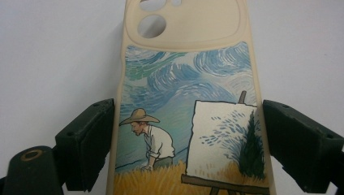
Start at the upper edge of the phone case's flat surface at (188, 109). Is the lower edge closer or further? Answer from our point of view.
closer
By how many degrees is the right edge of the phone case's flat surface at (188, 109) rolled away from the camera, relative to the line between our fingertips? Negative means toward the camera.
-2
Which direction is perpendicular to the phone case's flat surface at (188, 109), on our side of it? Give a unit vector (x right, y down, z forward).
x=-0.04, y=-0.32, z=-0.95
